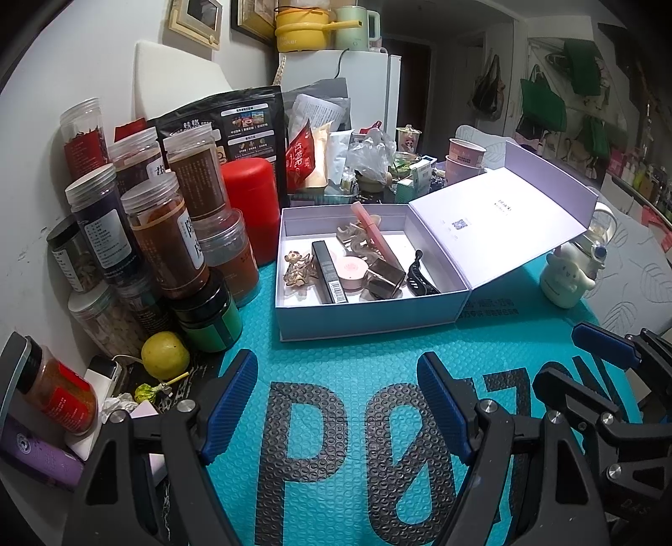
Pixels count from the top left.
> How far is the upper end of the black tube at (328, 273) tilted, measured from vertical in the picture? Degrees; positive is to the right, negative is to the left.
-21
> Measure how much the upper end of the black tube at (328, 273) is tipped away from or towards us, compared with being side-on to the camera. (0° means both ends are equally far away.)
away from us by 39 degrees
